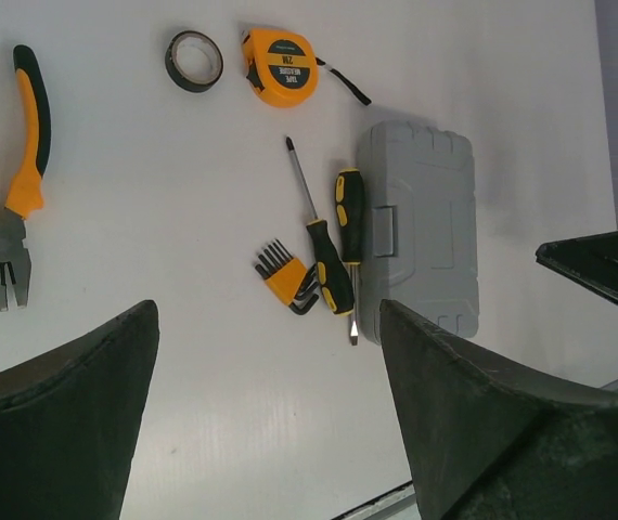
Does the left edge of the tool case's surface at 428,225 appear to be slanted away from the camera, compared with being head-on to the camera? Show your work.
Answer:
Normal (right, down, forward): x=0.55, y=-0.05, z=-0.84
Result: no
